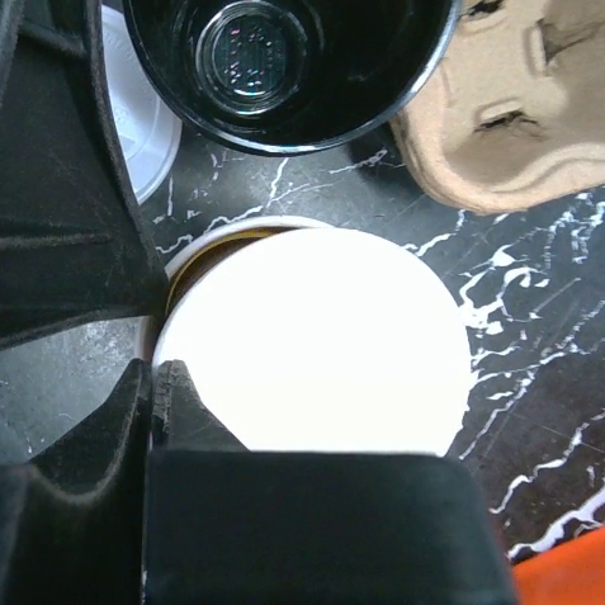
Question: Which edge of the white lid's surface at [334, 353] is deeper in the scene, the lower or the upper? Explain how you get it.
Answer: Normal (right, down, forward): x=0.34, y=0.17, z=-0.92
Result: The lower edge.

